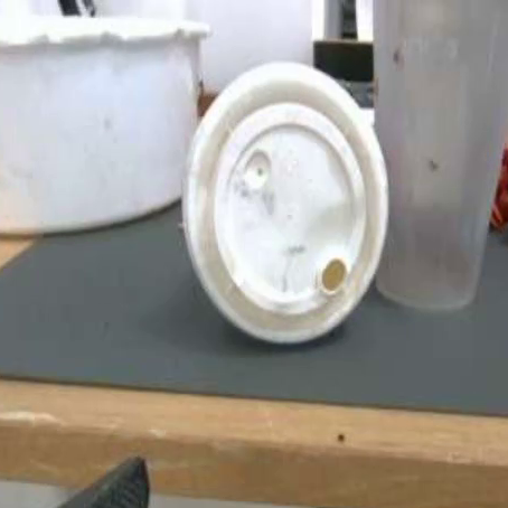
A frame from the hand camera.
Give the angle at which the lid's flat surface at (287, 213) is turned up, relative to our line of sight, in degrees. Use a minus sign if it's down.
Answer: 0
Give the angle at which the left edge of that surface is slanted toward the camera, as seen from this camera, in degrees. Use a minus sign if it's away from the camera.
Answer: 5
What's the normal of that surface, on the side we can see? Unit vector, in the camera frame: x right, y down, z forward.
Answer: (0.02, 0.05, -1.00)
